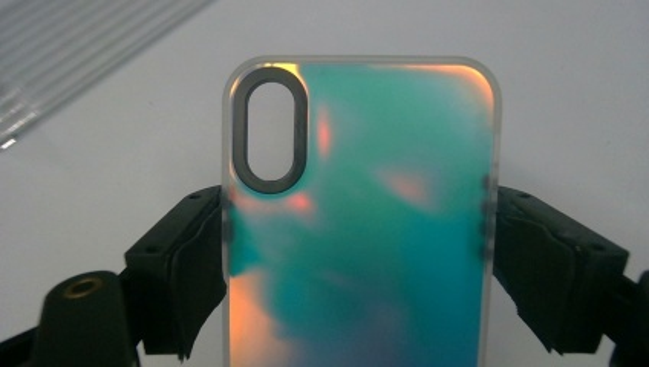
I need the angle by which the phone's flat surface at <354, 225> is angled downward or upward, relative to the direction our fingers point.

10° up

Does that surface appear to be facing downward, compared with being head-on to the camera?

yes

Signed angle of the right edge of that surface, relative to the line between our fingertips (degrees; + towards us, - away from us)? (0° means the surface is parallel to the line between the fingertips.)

2

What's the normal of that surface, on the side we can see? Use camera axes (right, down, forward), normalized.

[-0.02, 0.13, -0.99]

